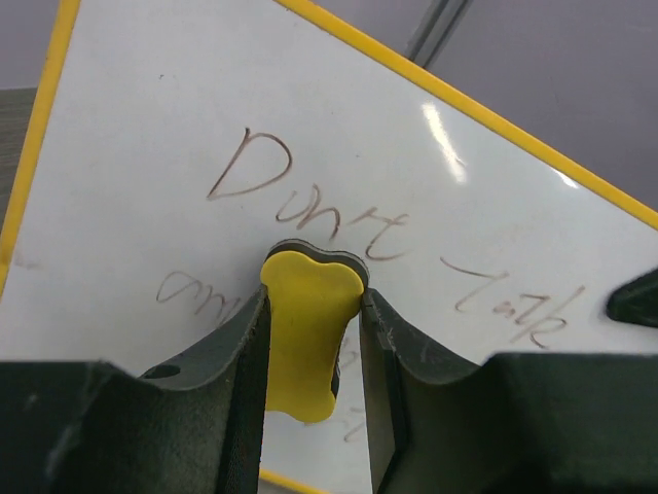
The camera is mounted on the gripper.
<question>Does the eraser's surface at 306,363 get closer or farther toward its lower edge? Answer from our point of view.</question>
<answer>farther</answer>
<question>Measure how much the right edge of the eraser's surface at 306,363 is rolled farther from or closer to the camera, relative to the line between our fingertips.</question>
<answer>0 degrees</answer>
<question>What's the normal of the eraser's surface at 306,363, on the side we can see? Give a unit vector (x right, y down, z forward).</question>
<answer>(0.01, 0.35, -0.94)</answer>
